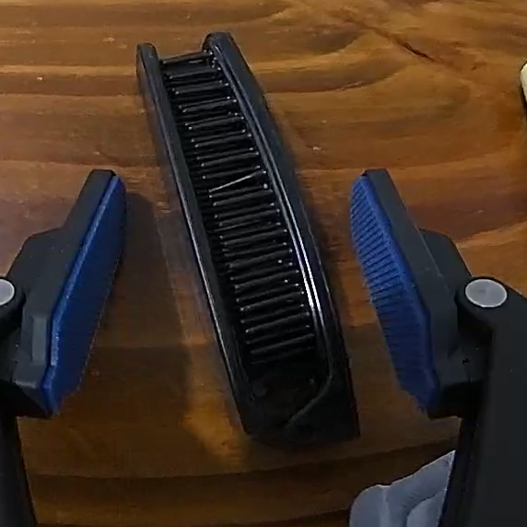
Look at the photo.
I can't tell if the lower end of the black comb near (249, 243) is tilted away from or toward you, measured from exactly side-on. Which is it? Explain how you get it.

Ends: lower (320, 448); upper (182, 33)
Axis, upper to lower (right, down, forward): [0.31, 0.94, -0.13]
Result: Toward me

